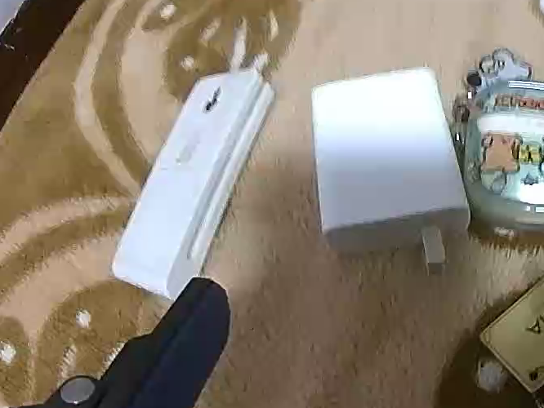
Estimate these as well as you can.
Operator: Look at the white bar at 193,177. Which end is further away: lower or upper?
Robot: upper
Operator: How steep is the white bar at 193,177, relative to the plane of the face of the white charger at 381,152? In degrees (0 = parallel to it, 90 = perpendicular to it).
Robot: 0°
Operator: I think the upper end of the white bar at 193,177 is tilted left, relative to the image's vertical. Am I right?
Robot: no
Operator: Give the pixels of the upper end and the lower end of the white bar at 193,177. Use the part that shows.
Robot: 253,66 and 141,291
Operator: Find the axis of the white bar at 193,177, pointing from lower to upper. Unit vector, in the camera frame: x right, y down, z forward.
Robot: x=0.40, y=-0.88, z=0.26
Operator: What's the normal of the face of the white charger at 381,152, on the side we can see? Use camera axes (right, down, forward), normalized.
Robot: x=-0.32, y=-0.40, z=-0.86
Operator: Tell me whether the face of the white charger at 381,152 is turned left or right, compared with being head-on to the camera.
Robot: left
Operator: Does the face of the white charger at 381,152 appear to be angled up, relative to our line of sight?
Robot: yes
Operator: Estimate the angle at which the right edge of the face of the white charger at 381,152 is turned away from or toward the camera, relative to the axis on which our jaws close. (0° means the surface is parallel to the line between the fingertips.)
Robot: 4° toward
